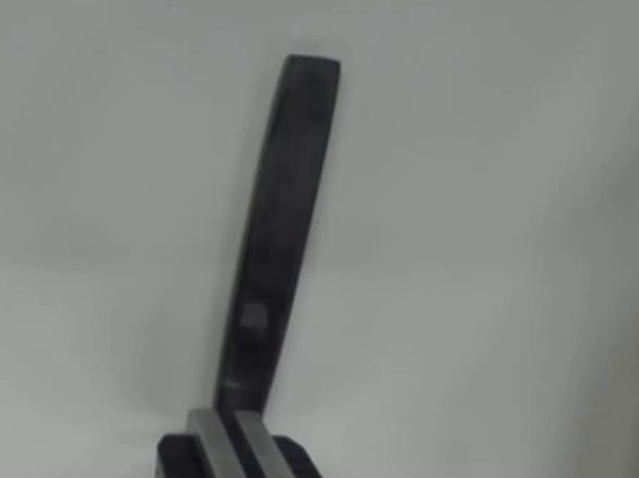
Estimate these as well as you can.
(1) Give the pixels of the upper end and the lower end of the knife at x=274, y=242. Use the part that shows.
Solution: x=315, y=56 and x=236, y=415
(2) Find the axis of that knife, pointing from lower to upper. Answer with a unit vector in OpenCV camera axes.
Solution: (0.20, -0.98, -0.08)
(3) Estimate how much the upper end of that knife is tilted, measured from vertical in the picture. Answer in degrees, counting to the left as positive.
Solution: -12
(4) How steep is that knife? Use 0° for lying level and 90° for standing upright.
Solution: 1°
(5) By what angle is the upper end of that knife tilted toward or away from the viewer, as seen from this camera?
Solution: toward by 5°
